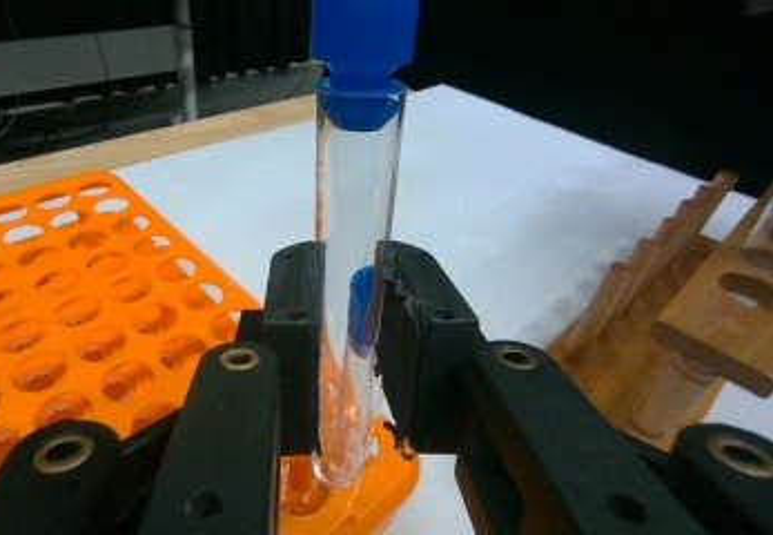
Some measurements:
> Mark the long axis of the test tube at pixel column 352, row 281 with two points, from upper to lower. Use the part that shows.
column 364, row 80 and column 339, row 485
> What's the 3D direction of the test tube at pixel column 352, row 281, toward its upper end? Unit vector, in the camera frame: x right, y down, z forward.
x=0.09, y=-0.87, z=-0.49
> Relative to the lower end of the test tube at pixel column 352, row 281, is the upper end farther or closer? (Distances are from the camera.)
Closer
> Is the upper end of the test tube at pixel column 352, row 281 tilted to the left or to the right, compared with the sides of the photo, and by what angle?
3° right
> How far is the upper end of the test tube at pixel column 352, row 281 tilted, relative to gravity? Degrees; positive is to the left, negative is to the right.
6
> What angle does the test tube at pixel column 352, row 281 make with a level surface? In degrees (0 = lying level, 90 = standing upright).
80°
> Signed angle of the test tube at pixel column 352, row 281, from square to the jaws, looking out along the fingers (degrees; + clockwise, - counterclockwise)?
0
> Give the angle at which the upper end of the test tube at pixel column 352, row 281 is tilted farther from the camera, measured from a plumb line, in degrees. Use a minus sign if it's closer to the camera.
8
